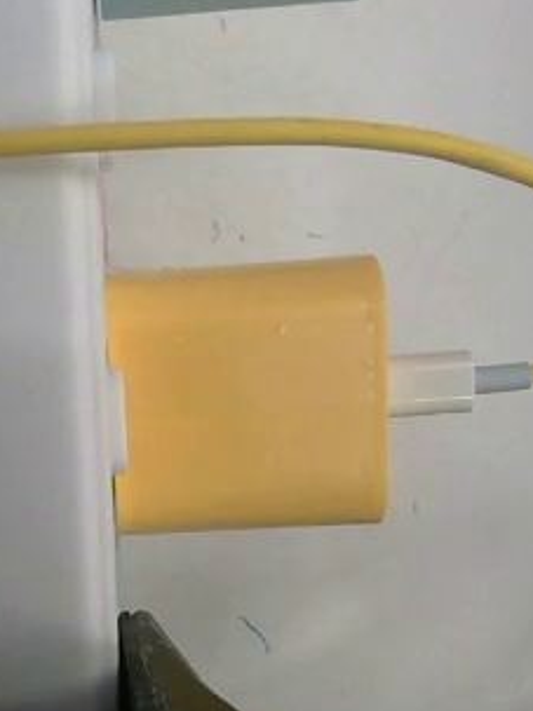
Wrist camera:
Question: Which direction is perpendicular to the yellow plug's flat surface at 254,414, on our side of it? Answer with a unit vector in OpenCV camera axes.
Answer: [0.24, -0.02, -0.97]

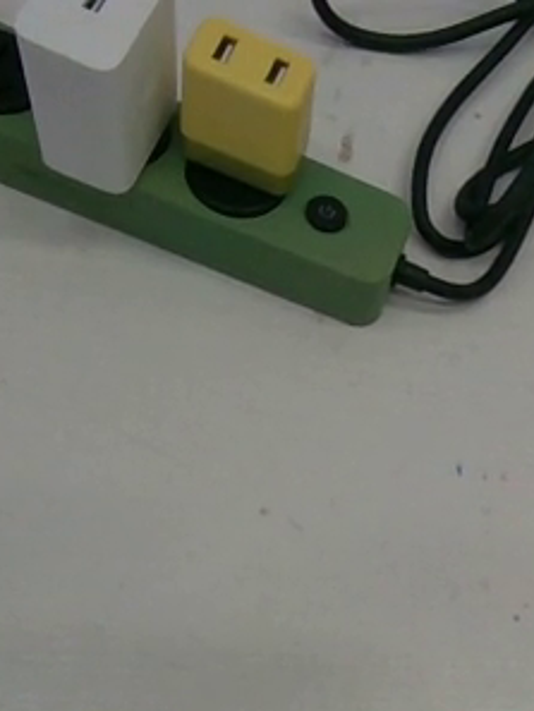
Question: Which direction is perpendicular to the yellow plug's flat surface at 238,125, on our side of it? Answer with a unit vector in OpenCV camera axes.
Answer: [-0.32, 0.76, -0.56]

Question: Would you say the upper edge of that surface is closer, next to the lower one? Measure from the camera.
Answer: yes

